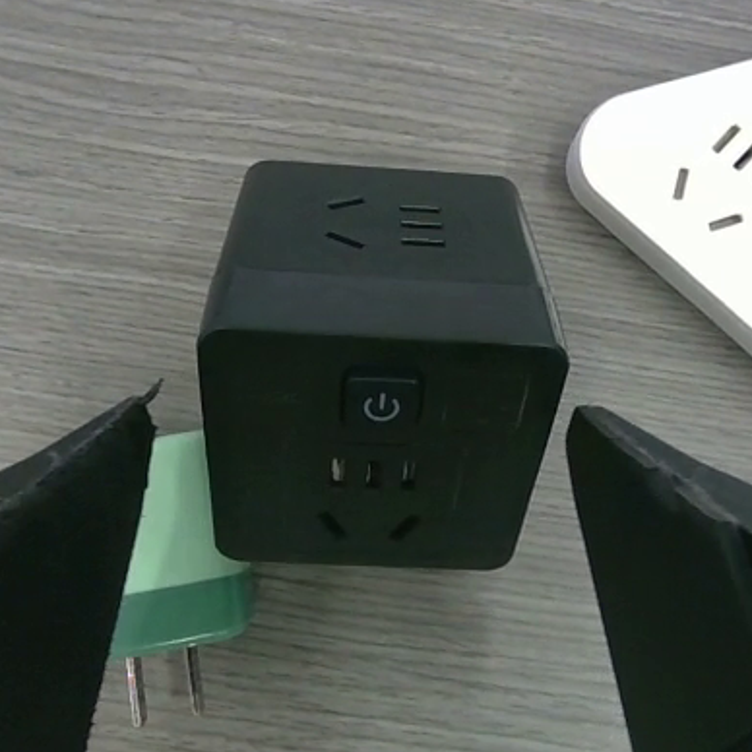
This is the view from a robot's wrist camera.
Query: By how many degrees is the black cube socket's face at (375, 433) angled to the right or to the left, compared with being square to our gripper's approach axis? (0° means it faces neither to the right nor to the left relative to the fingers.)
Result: 0°
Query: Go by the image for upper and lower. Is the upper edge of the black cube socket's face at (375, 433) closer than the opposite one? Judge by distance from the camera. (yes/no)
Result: yes
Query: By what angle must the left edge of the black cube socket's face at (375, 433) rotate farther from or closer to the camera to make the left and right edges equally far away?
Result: 0°
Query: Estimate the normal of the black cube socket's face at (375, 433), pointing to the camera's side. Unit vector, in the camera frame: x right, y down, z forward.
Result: (0.01, 0.56, -0.83)
